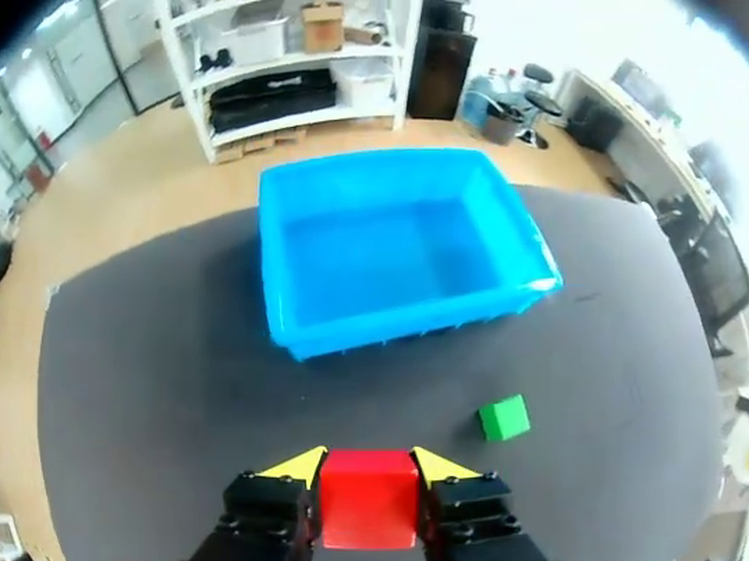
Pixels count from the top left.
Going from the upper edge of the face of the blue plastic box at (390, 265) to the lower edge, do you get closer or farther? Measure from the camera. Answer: Closer
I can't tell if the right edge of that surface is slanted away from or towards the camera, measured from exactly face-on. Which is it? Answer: Away from the camera
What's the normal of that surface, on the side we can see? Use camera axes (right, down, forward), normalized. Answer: [0.08, -0.47, -0.88]
